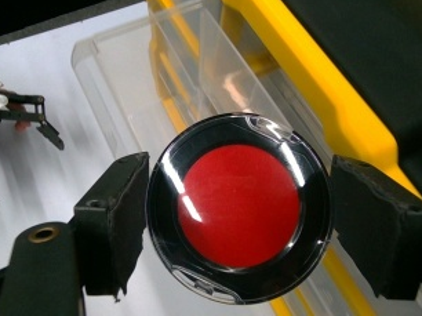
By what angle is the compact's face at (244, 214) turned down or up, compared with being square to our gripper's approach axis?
Up by 22 deg.

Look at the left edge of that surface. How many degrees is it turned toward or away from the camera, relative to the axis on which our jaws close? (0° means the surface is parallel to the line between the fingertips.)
Toward by 2 deg.

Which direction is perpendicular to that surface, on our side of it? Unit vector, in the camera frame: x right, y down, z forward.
x=0.05, y=-0.04, z=-1.00

